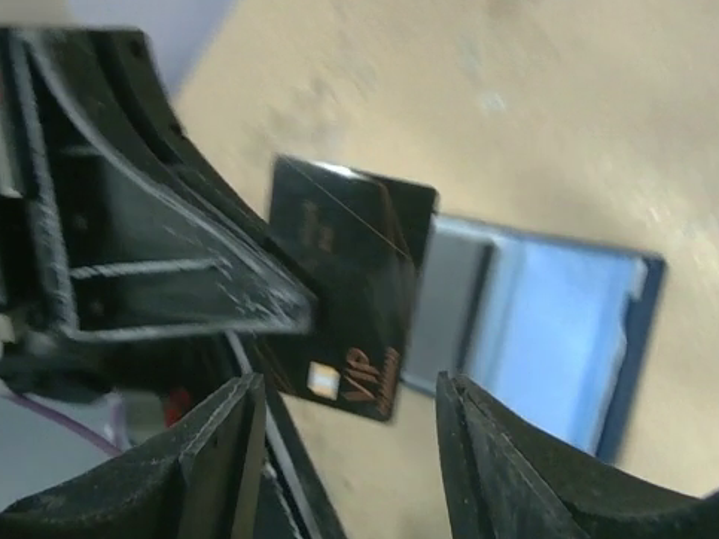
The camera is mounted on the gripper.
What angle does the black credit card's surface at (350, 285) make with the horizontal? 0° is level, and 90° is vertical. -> 36°
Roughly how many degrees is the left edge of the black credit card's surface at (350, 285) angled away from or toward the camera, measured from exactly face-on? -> 19° away from the camera
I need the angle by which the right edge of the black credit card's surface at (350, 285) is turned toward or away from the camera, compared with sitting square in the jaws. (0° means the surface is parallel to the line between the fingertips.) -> 19° toward the camera
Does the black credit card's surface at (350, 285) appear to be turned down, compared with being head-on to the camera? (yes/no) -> Yes
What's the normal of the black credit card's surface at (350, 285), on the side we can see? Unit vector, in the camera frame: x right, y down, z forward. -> x=-0.30, y=0.28, z=-0.91
